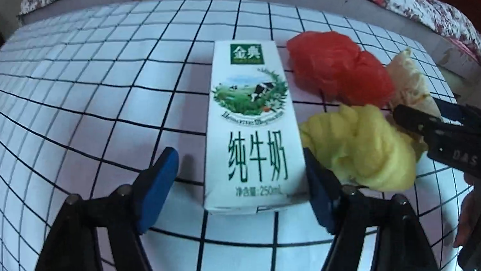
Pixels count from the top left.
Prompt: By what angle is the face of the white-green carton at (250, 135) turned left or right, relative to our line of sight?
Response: 4° right

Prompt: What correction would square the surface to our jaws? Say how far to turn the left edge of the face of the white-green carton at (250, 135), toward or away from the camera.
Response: Turn it 1° toward the camera

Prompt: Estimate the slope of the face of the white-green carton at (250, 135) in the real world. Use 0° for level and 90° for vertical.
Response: 2°

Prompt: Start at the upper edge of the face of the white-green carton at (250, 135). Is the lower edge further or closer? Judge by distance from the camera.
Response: Closer

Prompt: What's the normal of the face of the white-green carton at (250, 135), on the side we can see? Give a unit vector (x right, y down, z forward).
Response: [0.02, -0.44, -0.90]

